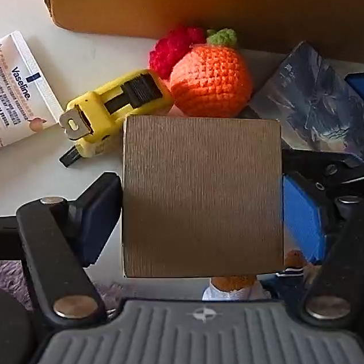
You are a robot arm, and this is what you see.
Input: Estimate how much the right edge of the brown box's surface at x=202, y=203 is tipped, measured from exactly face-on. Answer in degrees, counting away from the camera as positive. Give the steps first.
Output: Normal (right, down, forward): [0.04, -0.04, -1.00]
Result: 5
